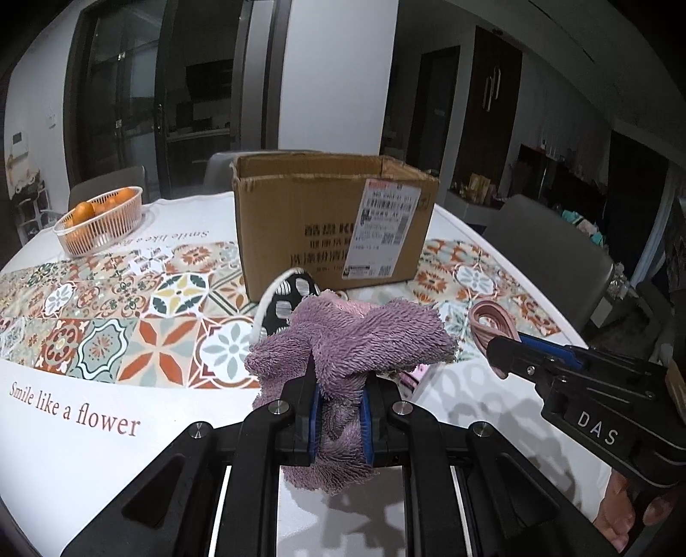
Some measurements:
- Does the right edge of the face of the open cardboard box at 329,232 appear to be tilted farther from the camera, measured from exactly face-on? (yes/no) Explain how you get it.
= Normal (right, down, forward): x=0.34, y=0.58, z=-0.74
Result: Yes.
